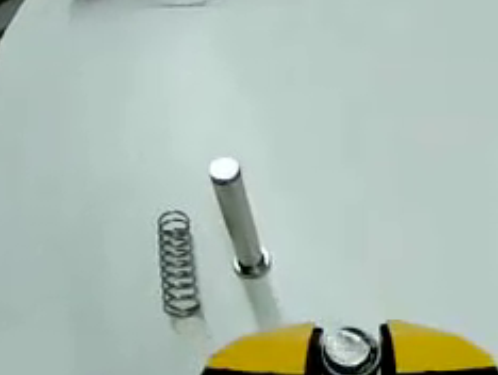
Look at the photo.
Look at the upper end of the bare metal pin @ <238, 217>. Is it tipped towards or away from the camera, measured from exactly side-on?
Towards the camera.
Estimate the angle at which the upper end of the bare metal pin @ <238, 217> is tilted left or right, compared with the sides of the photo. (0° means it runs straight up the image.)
16° left.
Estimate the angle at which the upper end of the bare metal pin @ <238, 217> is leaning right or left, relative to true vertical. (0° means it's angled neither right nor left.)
0°.
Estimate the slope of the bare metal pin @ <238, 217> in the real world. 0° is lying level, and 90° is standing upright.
90°.
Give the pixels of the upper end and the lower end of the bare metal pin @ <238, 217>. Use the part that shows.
<221, 157> and <256, 276>
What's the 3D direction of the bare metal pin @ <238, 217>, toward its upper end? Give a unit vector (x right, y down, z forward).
(-0.17, -0.71, -0.68)
